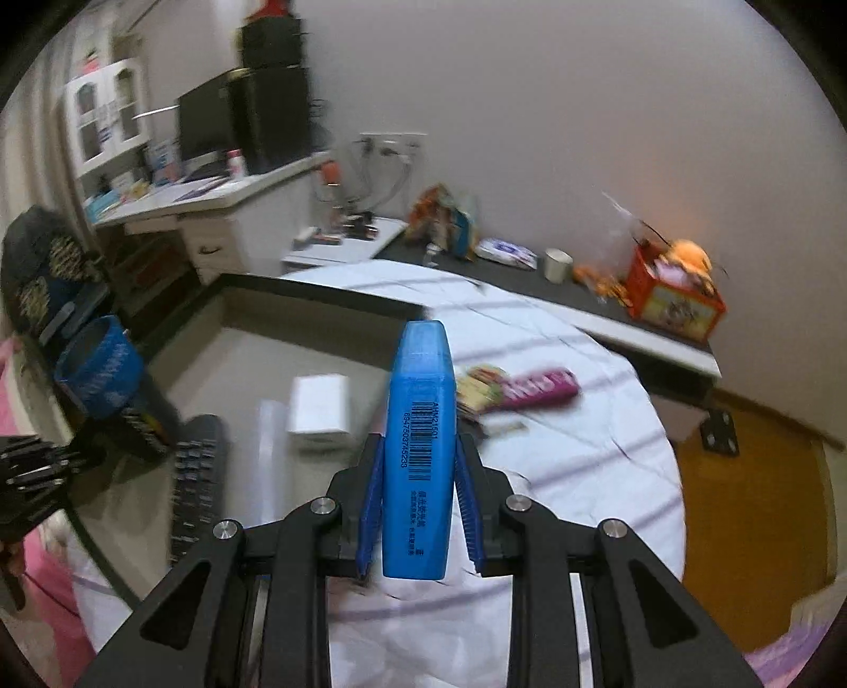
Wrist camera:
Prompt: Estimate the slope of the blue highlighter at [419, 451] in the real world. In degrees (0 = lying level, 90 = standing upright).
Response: 12 degrees

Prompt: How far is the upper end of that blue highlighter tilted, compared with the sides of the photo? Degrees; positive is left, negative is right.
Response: -1

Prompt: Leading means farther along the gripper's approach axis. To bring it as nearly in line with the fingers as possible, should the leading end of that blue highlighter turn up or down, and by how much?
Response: Turn it down by 44 degrees

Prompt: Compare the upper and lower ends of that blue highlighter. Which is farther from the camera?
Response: The upper end

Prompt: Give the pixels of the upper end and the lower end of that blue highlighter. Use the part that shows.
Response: [420, 320] and [417, 581]

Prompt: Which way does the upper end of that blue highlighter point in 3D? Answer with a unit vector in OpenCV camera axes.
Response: [0.01, -0.83, 0.56]

